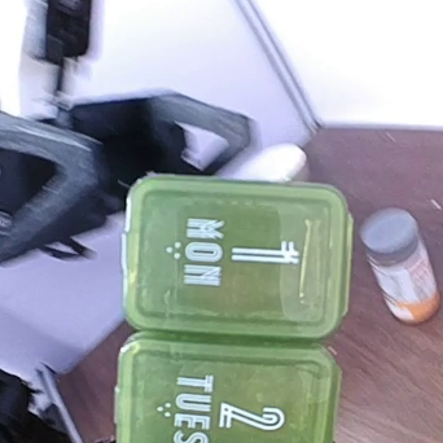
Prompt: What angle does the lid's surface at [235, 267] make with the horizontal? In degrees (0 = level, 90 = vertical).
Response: 60 degrees

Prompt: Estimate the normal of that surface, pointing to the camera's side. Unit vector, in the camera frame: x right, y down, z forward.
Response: (-0.02, -0.03, -1.00)

